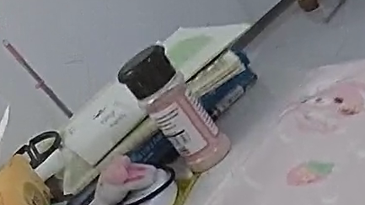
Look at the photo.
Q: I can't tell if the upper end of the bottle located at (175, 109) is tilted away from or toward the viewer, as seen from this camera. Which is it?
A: Toward
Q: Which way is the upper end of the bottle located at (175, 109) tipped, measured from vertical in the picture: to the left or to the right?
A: Left
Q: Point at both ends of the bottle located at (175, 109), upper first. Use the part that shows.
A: (135, 55) and (216, 163)
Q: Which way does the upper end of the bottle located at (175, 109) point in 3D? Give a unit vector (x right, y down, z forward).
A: (-0.57, -0.78, -0.27)
